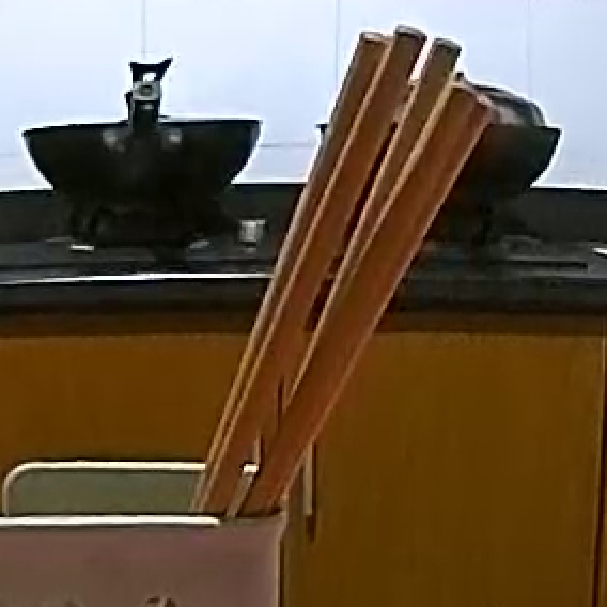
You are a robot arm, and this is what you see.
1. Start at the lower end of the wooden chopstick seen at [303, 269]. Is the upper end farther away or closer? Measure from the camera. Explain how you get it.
Ends: upper [401, 26]; lower [209, 515]
Axis, lower to upper (right, down, forward): [0.34, -0.88, -0.32]
Result: closer
